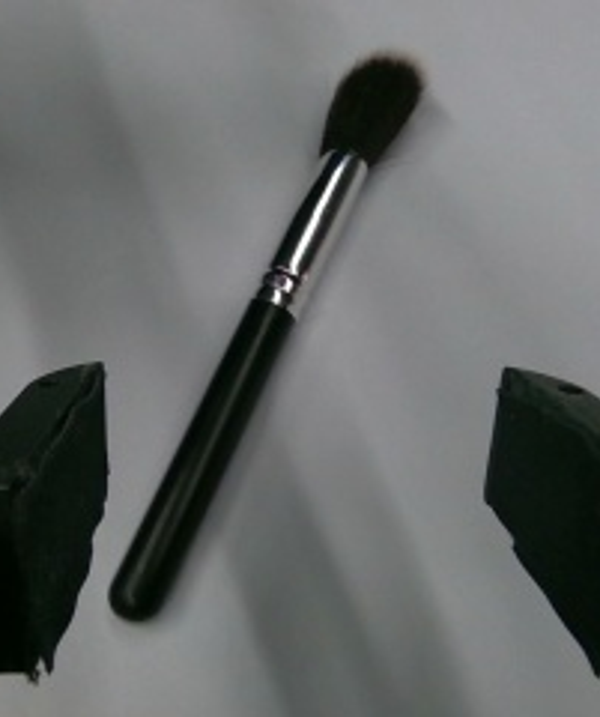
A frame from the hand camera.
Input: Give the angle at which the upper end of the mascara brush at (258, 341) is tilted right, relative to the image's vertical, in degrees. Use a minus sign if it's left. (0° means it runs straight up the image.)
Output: 26
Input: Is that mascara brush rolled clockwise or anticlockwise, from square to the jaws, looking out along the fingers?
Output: clockwise
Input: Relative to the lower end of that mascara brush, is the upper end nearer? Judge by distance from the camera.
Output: no
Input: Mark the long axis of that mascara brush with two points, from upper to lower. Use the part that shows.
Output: (398, 57) and (123, 616)
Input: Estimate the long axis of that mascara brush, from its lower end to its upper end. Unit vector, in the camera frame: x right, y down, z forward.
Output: x=0.39, y=-0.85, z=0.35
